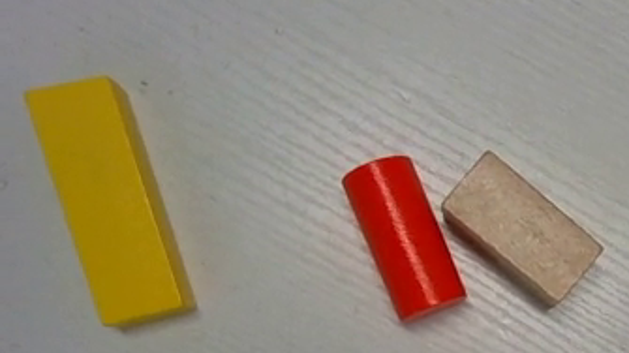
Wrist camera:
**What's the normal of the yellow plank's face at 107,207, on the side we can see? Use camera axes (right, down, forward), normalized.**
(-0.20, -0.23, -0.95)

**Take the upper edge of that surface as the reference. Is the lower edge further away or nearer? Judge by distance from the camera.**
Nearer.

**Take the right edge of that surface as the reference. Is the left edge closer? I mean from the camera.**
No.

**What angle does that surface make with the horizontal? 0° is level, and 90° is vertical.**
1 degree.

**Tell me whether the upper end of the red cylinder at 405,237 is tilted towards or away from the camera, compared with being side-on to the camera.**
Away.

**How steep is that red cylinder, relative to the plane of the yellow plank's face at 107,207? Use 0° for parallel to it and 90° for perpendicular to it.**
1 degree.

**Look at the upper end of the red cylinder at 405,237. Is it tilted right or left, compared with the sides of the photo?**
Left.

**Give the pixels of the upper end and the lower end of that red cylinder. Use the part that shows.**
376,160 and 433,311

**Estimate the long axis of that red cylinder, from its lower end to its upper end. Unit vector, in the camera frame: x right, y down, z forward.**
(-0.30, -0.92, 0.27)

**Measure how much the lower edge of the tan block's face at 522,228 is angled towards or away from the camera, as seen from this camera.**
Towards by 10 degrees.

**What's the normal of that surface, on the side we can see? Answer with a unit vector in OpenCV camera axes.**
(-0.19, -0.23, -0.96)

